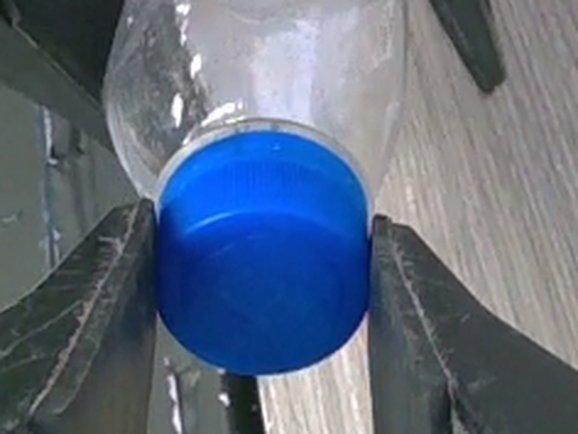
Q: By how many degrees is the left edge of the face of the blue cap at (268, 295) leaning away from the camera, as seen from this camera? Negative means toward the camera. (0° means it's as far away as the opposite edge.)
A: -1
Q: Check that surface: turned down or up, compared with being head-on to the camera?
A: down
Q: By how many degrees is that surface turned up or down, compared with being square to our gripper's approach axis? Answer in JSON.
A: {"direction": "up", "degrees": 25}
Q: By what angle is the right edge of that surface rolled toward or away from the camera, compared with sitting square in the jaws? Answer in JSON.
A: {"direction": "away", "degrees": 2}
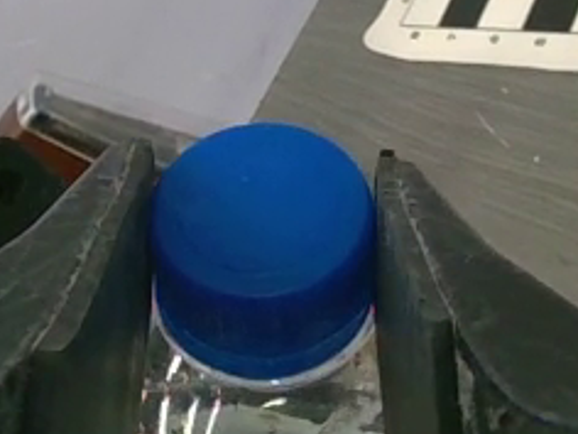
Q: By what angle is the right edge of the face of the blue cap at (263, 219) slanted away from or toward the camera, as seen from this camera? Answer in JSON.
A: {"direction": "toward", "degrees": 6}
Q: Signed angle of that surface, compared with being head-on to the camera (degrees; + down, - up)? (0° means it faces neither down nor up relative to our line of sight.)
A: -33
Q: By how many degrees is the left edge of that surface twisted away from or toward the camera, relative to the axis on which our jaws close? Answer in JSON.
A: {"direction": "away", "degrees": 4}
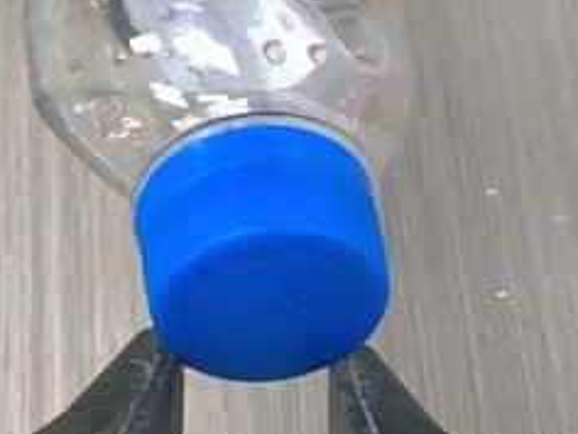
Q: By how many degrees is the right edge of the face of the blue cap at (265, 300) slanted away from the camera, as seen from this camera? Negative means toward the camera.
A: 10
